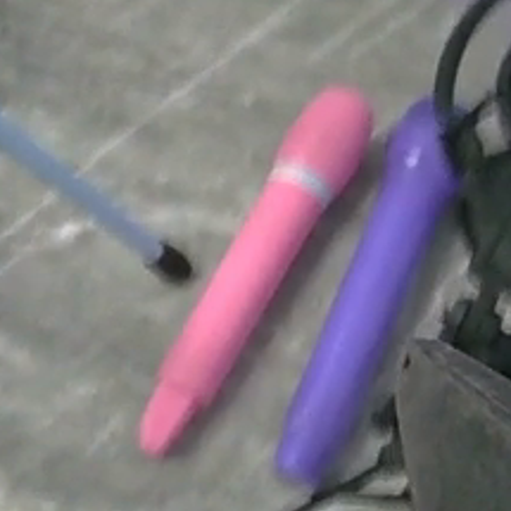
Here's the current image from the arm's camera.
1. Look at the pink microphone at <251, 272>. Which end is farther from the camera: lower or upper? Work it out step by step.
Ends: upper <357, 91>; lower <146, 452>
Axis, lower to upper (right, down, forward): (0.47, -0.80, 0.39)
Result: the upper end
